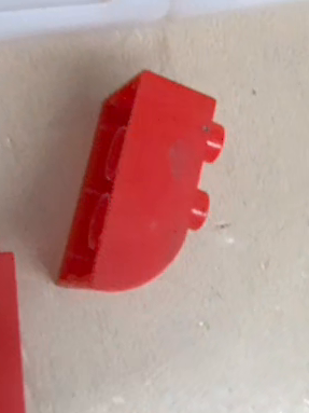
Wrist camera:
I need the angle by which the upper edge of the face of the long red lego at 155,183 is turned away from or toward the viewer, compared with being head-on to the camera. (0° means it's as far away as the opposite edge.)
7 degrees away from the viewer
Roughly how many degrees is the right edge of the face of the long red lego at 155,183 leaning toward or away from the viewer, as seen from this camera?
20 degrees away from the viewer
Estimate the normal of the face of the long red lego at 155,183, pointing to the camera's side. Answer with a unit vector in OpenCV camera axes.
x=0.34, y=-0.08, z=-0.94
